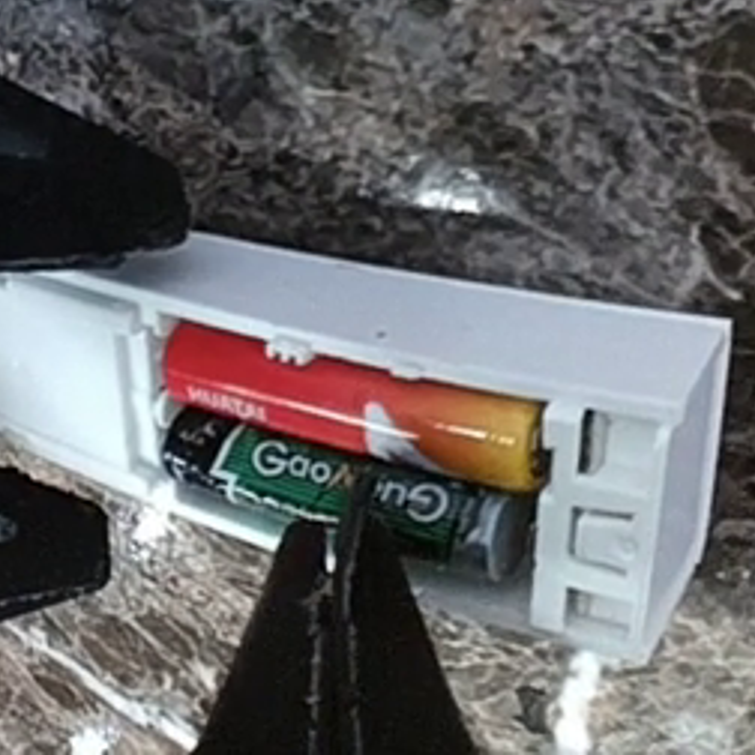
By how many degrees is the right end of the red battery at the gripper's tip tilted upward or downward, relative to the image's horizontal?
13 deg downward.
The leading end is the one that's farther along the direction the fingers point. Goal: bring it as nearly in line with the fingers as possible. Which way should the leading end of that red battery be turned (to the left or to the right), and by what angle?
Turn it 61 deg to the right.
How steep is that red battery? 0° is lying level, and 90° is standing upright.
2 deg.
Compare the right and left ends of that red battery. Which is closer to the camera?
The right end.
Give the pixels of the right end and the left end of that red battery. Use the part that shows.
column 550, row 453 and column 162, row 361
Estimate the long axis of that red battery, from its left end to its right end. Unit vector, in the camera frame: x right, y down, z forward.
[0.87, 0.19, -0.44]
